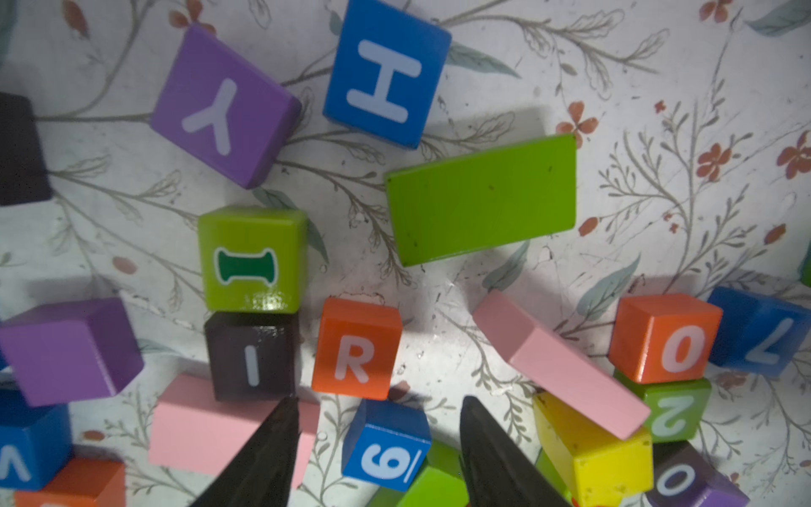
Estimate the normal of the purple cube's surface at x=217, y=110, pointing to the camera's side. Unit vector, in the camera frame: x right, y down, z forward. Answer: x=0.12, y=0.24, z=-0.96
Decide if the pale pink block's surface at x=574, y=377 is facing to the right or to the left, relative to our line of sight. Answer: To the right.
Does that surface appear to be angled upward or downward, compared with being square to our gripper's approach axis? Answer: Upward.
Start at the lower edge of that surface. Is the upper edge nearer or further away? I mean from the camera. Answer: Nearer.
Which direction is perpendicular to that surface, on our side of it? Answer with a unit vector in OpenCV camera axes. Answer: x=0.08, y=0.32, z=-0.94
